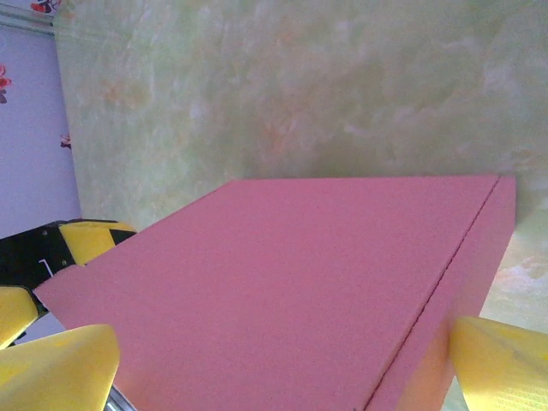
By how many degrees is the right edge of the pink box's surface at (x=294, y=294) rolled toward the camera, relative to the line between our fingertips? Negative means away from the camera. 15
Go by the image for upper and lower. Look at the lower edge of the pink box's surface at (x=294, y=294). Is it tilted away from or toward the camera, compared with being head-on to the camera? toward the camera
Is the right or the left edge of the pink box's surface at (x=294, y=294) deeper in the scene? the left edge
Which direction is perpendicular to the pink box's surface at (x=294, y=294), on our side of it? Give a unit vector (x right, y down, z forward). (-0.28, -0.89, -0.35)
